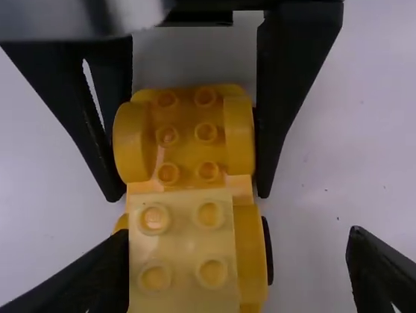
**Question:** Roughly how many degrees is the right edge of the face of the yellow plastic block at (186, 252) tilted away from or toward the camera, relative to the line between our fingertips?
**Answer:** 5° away

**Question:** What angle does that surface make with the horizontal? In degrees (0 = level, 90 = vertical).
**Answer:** 3°

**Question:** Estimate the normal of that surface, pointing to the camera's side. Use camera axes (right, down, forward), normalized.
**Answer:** [-0.03, -0.21, -0.98]

